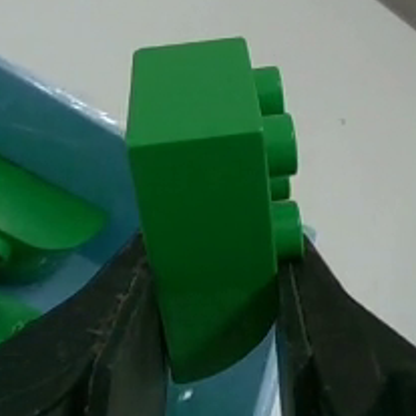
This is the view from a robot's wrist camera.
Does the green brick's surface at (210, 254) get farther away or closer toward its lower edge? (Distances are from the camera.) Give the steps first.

Normal (right, down, forward): x=0.03, y=0.63, z=-0.78
Result: Farther away.

